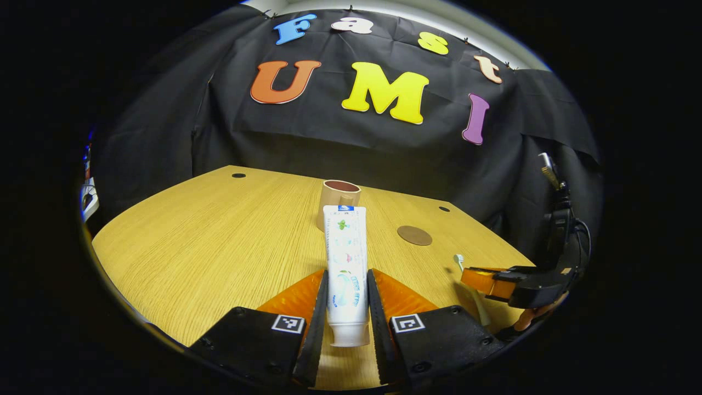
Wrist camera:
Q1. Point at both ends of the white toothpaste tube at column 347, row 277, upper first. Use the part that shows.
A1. column 343, row 205 and column 351, row 346

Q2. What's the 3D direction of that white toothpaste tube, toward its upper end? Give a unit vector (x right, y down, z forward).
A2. [-0.05, -0.85, 0.52]

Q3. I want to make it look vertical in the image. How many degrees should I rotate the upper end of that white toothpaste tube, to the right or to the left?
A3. turn it 3° to the right

